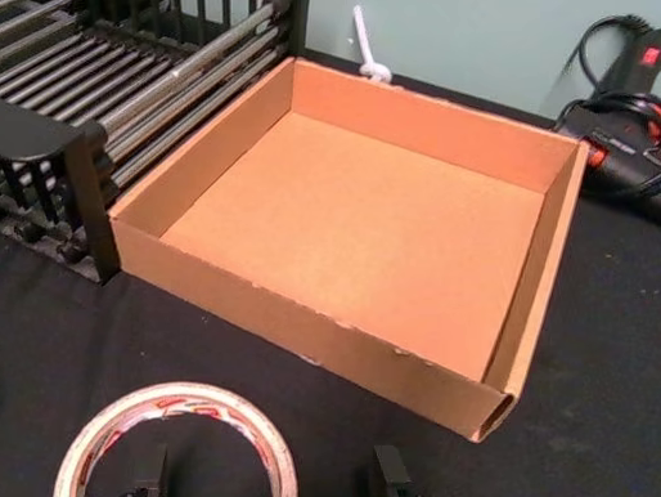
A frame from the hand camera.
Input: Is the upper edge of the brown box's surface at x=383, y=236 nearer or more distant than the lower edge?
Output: More distant.
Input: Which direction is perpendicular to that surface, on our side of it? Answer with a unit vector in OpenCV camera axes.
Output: (0.12, -0.71, -0.69)
